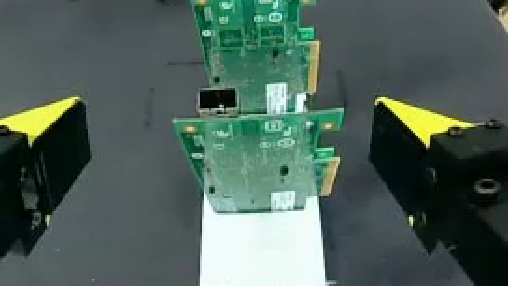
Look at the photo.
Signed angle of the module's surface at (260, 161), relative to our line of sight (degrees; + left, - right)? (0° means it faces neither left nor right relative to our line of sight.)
-5
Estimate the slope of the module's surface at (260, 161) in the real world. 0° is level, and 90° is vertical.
89°
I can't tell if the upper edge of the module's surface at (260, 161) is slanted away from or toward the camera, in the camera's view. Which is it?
toward the camera
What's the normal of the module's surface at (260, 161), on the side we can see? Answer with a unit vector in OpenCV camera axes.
[0.02, 0.88, -0.47]
